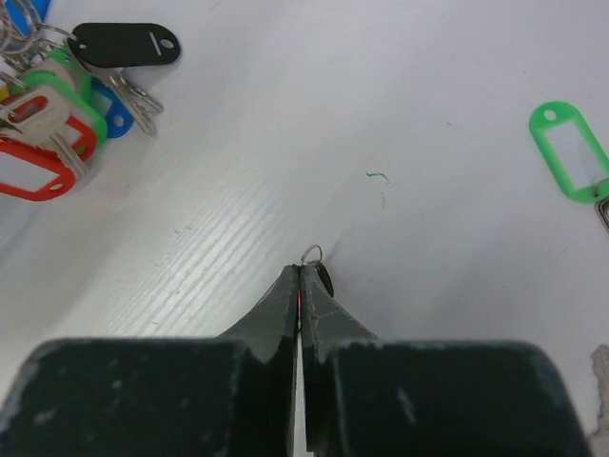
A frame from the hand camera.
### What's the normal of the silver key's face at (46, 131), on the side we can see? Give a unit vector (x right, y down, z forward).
[0.90, 0.39, -0.22]

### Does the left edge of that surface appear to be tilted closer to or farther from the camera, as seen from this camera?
closer

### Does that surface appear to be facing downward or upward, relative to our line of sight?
down

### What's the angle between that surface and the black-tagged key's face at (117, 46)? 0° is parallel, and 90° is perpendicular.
54°

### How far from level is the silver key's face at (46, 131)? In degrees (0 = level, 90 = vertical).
85°

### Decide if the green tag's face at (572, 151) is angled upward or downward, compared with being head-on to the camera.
up

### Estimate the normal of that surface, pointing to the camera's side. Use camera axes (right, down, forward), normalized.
[-0.15, -0.14, -0.98]

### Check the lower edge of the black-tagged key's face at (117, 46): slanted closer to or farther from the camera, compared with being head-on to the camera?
closer

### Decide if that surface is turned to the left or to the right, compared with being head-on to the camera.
right

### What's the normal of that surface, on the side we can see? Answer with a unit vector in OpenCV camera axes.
[0.57, -0.25, -0.79]

